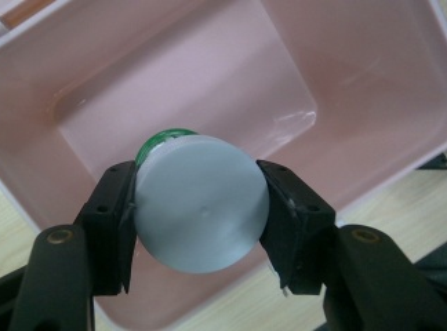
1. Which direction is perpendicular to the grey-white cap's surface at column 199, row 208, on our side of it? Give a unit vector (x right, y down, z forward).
(0.23, 0.12, -0.96)
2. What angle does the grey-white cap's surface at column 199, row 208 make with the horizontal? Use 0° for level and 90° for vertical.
4 degrees
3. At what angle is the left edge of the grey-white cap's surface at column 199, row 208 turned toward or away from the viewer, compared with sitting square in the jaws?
toward the viewer by 3 degrees
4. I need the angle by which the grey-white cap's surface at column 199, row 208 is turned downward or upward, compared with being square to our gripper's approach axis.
upward by 11 degrees
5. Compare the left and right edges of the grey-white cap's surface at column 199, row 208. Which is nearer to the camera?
the left edge
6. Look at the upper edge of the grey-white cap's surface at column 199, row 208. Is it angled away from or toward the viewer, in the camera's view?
toward the viewer
